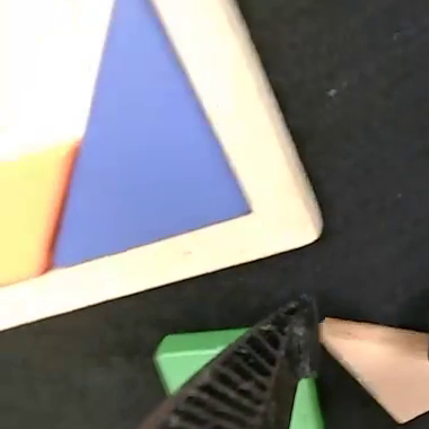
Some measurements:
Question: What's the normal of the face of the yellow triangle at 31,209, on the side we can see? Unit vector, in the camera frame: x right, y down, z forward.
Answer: [-0.31, 0.37, -0.88]

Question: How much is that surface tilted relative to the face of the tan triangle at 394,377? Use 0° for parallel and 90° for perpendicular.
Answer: 7 deg

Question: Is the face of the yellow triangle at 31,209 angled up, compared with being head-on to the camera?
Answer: nope

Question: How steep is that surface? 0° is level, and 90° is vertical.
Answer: 3 deg

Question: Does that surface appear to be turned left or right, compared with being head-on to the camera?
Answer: left

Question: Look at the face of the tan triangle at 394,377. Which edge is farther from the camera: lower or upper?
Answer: the lower edge

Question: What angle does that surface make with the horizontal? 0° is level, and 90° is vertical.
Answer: 5 deg

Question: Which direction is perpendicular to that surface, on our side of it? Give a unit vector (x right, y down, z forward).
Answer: [-0.31, 0.48, -0.82]

